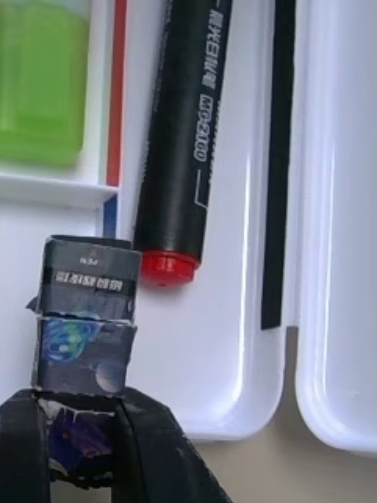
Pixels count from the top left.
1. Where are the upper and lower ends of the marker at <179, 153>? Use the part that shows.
<196, 0> and <165, 286>
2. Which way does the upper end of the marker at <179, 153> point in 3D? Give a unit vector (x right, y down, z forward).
[0.09, -0.97, 0.24]
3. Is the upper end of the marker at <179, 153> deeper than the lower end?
yes
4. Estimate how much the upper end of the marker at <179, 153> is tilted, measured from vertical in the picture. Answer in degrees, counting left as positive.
-6
